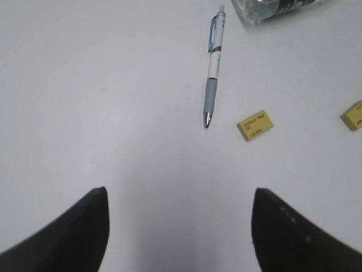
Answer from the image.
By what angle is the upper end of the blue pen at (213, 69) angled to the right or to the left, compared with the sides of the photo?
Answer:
5° to the right
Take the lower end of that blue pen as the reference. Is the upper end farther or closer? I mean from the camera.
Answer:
Farther
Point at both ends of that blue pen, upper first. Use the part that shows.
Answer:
(219, 4) and (207, 128)
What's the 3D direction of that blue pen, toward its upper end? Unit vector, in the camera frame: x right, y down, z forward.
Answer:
x=0.11, y=-0.97, z=0.22
